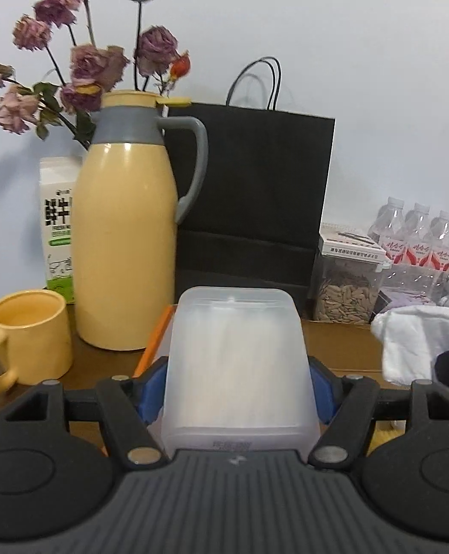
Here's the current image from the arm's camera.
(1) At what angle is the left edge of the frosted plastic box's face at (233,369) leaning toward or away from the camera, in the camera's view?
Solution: Toward by 4°.
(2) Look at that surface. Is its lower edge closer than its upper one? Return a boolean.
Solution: True
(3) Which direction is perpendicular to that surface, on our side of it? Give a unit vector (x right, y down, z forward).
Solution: (0.04, -0.74, -0.68)
